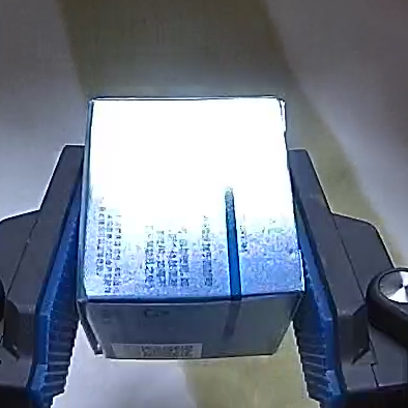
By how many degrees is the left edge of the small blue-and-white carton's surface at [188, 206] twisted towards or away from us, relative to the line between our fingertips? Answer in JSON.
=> {"direction": "towards", "degrees": 1}
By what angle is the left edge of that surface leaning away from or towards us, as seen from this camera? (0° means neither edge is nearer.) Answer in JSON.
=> {"direction": "towards", "degrees": 2}
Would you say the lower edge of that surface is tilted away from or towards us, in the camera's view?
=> towards
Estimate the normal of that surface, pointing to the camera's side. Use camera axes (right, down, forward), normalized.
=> (0.05, -0.36, -0.93)
